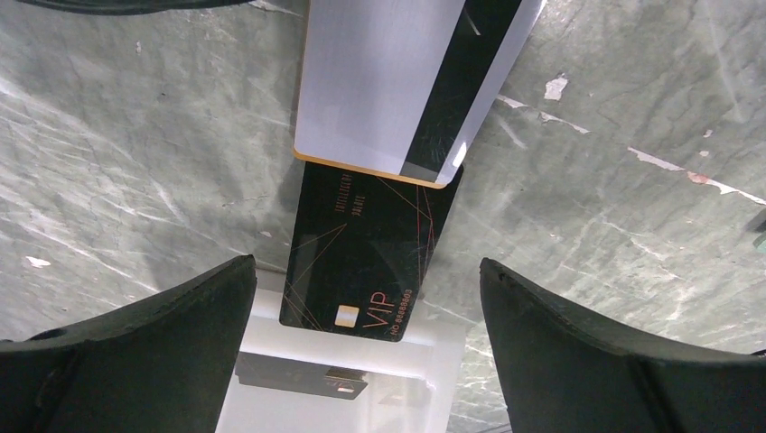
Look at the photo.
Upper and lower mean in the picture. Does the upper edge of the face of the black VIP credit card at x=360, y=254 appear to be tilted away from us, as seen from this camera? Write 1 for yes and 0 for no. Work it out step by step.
Normal (right, down, forward): [0.04, 0.44, -0.90]
Result: 0
